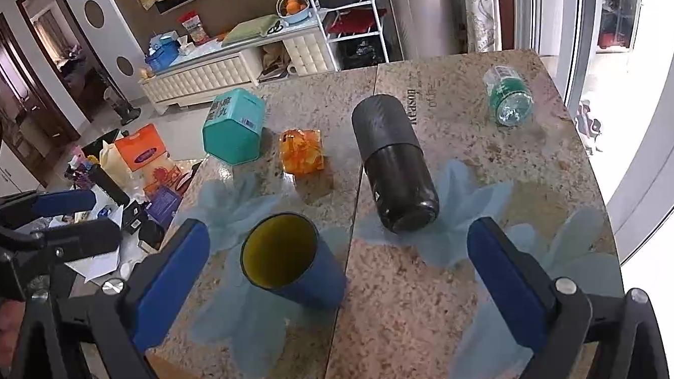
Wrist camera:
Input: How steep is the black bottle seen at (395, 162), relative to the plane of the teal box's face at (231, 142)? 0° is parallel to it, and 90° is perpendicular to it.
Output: 81 degrees
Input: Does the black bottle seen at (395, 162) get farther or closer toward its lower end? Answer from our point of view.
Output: closer
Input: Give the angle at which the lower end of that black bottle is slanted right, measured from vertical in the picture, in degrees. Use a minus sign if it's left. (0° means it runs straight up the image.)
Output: 14
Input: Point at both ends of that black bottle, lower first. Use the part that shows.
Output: (412, 231) and (377, 94)
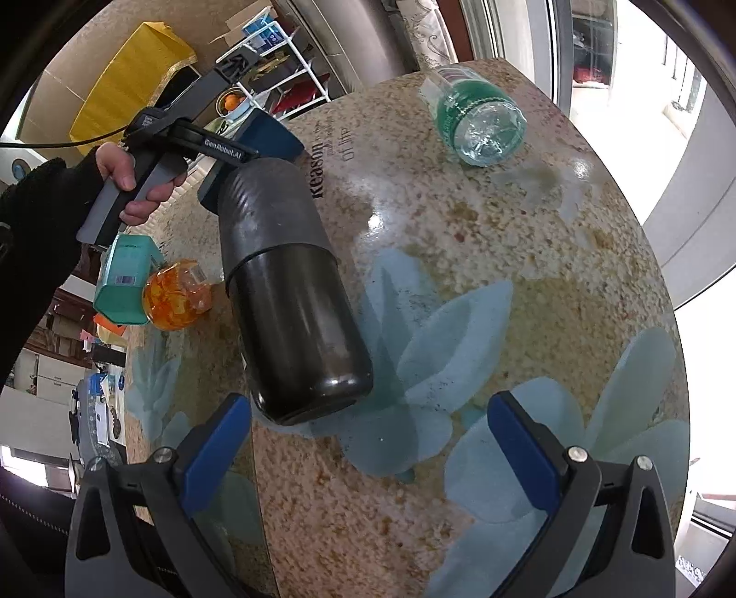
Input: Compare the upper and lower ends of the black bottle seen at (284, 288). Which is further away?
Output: upper
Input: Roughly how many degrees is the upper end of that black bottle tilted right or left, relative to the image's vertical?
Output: left by 14 degrees
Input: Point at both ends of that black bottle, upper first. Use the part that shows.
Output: (258, 159) and (322, 415)
